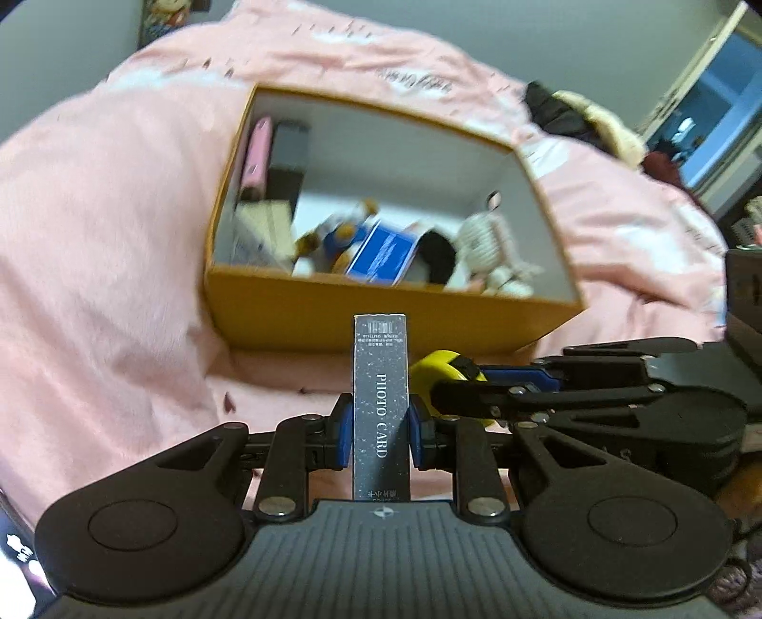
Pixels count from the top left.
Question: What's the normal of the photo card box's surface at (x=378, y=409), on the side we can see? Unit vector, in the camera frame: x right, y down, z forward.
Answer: (0.02, -0.45, -0.89)

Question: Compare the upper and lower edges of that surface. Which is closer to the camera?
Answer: The lower edge.

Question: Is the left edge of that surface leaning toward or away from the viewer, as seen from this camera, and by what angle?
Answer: 1 deg toward the viewer.

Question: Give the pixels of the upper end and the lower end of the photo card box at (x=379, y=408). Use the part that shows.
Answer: (x=377, y=314) and (x=382, y=502)

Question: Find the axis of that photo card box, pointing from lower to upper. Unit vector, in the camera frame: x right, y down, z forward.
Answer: (-0.03, -0.89, 0.46)

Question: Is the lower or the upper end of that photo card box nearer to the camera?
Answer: The lower end.

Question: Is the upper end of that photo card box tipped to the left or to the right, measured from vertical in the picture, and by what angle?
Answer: 2 deg to the left.

